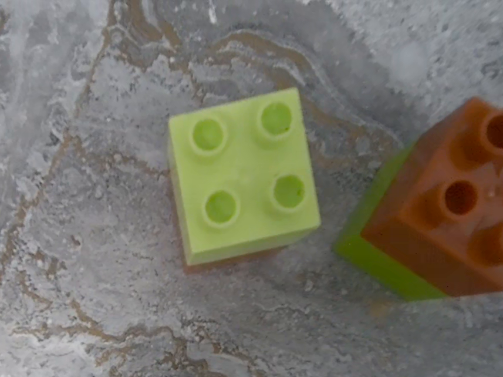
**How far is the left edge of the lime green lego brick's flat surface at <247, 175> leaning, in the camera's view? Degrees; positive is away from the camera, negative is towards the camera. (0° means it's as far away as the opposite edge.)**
-11

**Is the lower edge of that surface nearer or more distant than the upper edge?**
nearer

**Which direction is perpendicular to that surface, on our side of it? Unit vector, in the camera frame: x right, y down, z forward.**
x=0.18, y=-0.30, z=-0.94

